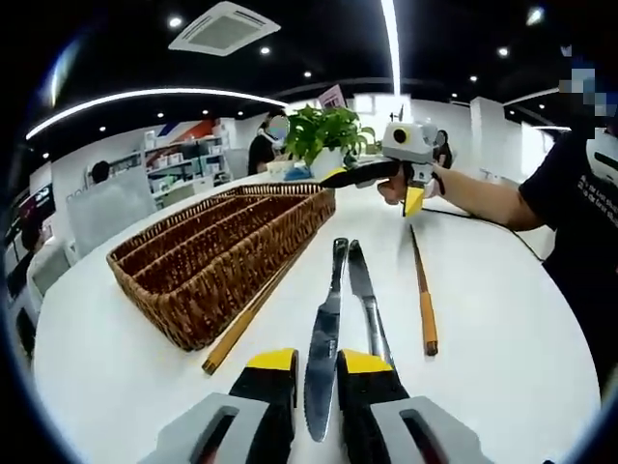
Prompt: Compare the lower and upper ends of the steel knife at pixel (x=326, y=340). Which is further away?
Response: The upper end.

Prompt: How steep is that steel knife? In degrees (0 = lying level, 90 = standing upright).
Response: 1 degree.

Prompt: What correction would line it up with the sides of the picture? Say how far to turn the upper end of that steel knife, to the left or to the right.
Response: Turn it to the left by 9 degrees.

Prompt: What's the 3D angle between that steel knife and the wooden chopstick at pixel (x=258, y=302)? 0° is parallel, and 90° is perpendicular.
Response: 9 degrees.

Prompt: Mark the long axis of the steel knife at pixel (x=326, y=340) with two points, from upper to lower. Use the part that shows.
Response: (x=341, y=237) and (x=308, y=440)

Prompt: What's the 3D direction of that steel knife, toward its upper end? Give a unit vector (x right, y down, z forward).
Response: [0.19, -0.38, 0.90]

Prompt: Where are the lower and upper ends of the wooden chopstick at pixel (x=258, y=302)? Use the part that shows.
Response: (x=205, y=371) and (x=313, y=233)

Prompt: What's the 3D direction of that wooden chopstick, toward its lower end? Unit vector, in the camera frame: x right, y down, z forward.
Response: [-0.35, 0.39, -0.85]

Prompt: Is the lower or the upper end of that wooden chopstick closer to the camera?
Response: The lower end.

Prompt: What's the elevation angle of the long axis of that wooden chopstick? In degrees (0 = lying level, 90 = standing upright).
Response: 0 degrees.

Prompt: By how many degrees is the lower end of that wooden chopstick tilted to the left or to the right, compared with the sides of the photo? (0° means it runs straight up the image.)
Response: To the left by 38 degrees.

